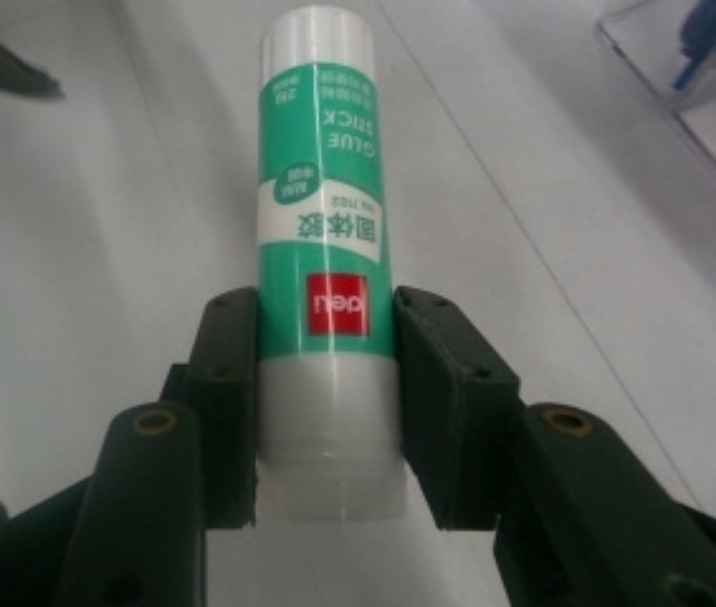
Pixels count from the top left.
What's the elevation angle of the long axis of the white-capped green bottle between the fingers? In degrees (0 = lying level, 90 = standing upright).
9 degrees

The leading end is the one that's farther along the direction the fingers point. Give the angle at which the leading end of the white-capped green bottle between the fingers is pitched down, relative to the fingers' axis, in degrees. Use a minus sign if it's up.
-61

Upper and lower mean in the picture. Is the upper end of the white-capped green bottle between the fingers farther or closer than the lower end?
farther

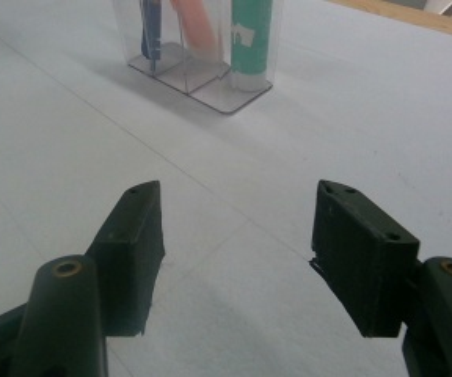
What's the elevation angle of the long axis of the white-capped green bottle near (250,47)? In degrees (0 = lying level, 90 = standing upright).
87 degrees

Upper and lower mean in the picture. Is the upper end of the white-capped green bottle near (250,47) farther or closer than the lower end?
closer

